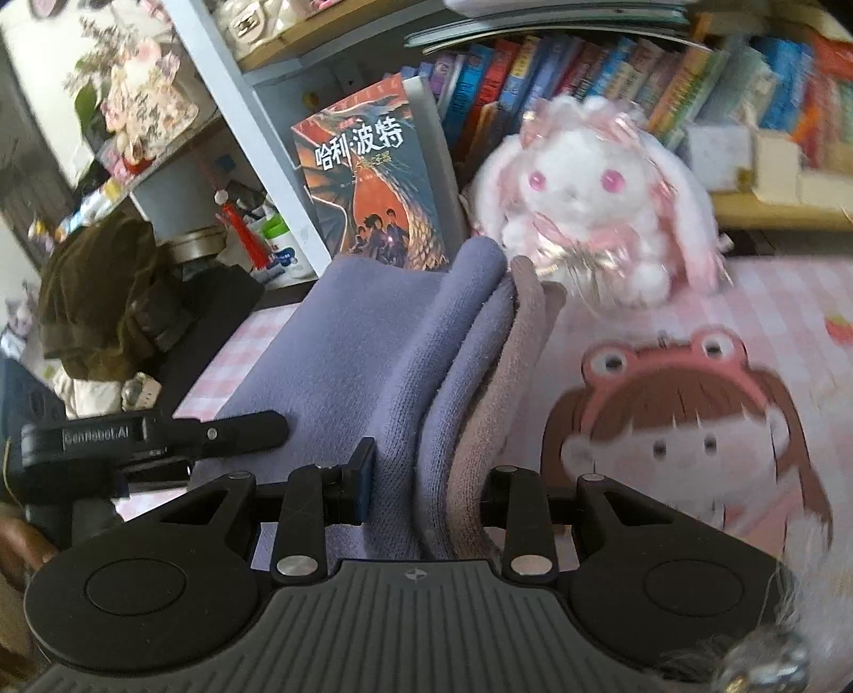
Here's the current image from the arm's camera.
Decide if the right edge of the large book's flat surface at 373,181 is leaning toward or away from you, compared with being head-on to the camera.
toward me

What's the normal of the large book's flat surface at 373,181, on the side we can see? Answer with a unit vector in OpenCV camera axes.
x=-0.56, y=0.49, z=-0.67

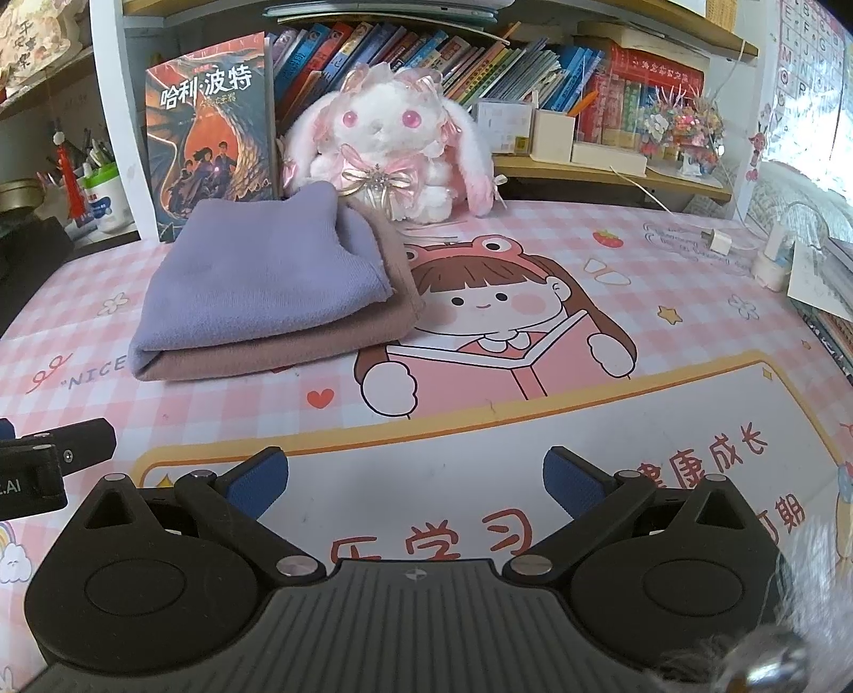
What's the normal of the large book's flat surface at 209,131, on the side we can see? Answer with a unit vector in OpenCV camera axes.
x=-0.05, y=0.45, z=-0.89

